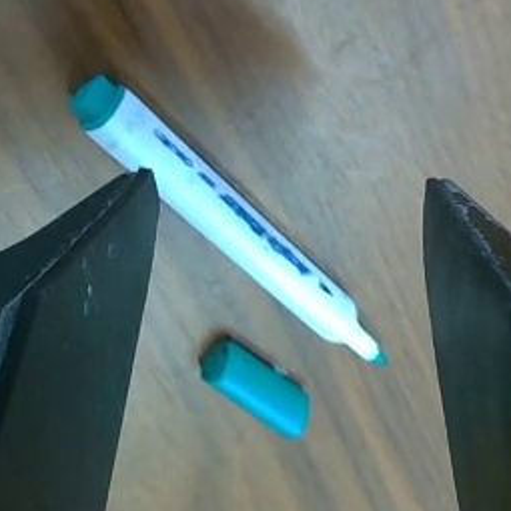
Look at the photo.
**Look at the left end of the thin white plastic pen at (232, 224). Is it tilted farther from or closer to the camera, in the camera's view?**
closer

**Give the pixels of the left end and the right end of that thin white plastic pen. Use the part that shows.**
(83, 86) and (385, 363)

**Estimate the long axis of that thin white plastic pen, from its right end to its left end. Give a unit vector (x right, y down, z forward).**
x=-0.64, y=-0.57, z=-0.51

